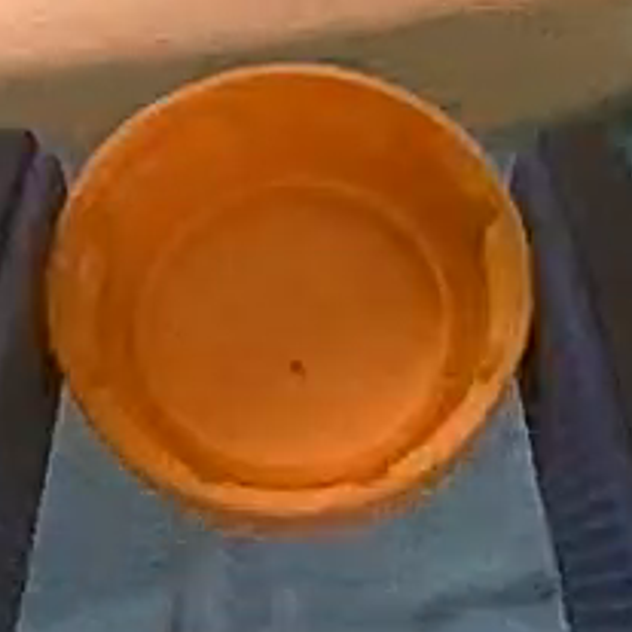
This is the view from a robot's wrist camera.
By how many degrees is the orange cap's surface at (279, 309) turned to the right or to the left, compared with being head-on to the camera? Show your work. Normal (right, down, forward): x=0.03, y=-0.10, z=-0.99
Result: 1° right
